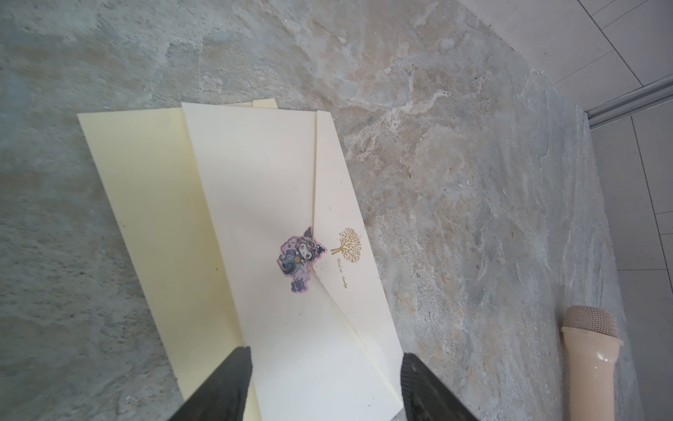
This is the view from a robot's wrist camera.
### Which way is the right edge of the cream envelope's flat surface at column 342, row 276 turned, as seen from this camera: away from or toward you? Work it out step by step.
Normal (right, down, forward): [0.51, -0.27, -0.82]
Result: away

